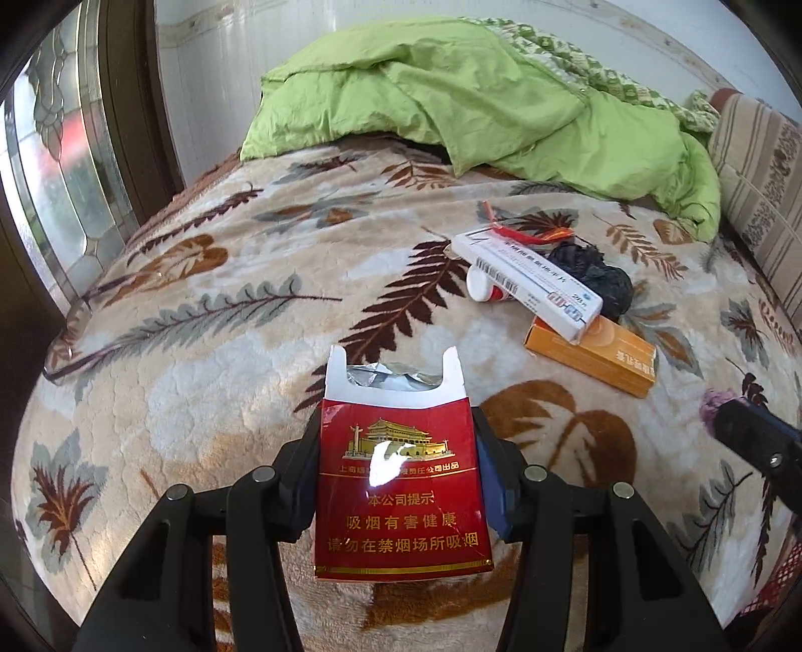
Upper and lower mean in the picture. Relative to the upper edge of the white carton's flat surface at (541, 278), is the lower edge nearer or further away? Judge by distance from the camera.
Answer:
nearer
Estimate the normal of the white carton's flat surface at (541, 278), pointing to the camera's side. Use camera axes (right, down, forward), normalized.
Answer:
(0.08, -0.67, -0.74)
